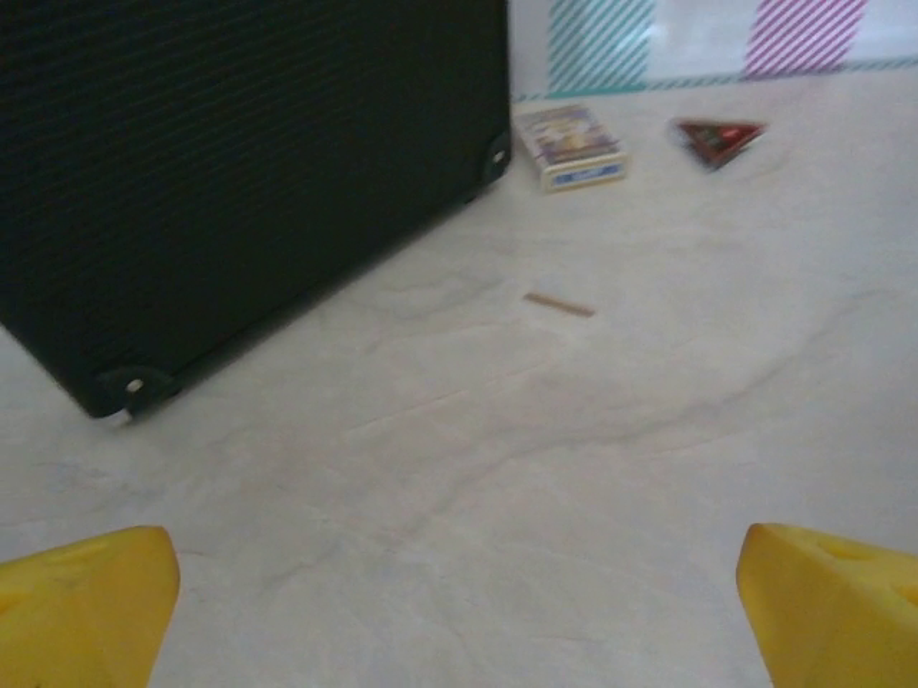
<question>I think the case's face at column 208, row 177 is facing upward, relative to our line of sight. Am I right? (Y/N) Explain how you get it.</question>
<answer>Normal (right, down, forward): (0.71, 0.50, -0.50)
Result: N</answer>
